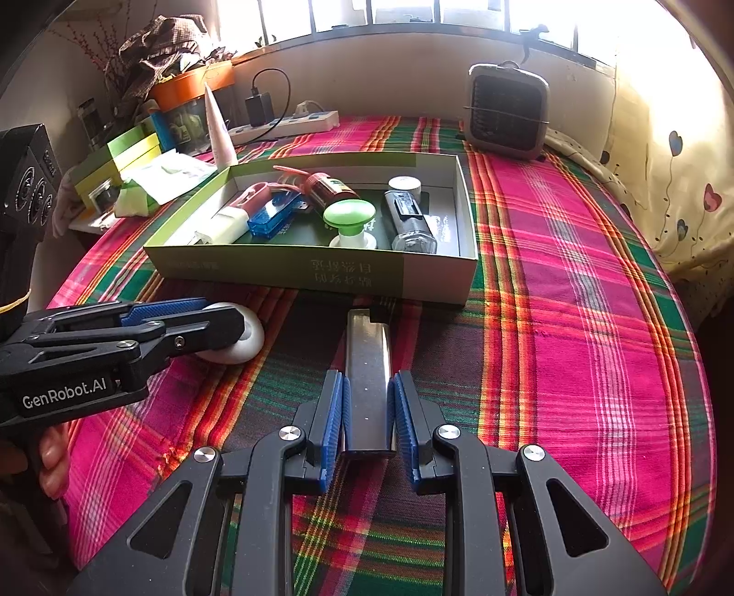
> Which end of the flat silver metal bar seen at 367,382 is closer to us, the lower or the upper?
the lower end
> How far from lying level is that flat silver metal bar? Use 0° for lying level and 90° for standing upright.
3 degrees
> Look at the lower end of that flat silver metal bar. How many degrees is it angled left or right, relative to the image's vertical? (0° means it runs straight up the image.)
0 degrees
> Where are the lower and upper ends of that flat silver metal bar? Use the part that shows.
367,455 and 367,309
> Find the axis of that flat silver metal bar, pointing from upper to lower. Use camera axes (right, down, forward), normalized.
(0.00, 0.72, -0.69)
